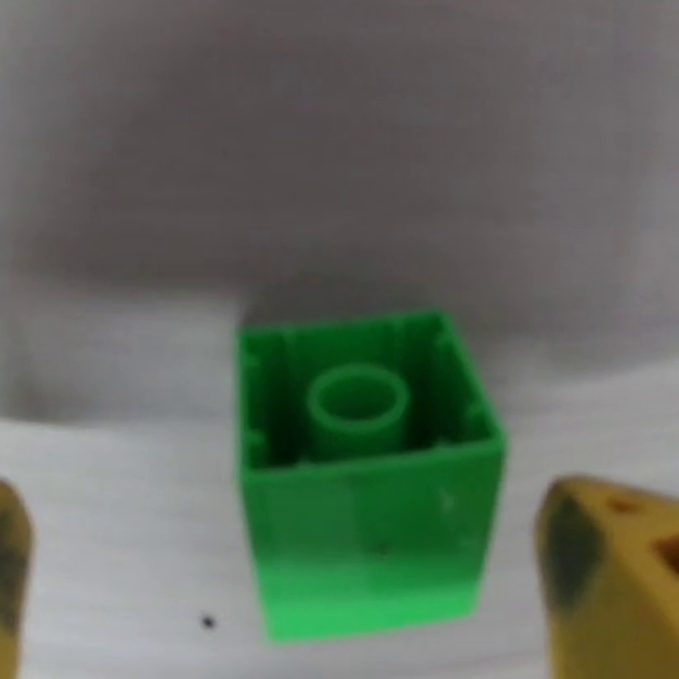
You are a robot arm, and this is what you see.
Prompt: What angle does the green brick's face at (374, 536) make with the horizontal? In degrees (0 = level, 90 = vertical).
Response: 5 deg.

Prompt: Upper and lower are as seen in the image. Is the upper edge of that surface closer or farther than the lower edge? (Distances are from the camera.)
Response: Closer.

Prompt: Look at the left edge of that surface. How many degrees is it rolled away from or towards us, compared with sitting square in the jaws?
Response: 2 deg towards us.

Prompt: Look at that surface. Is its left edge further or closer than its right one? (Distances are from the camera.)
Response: Closer.

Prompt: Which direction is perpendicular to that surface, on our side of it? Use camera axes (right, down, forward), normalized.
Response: x=0.09, y=0.49, z=-0.87

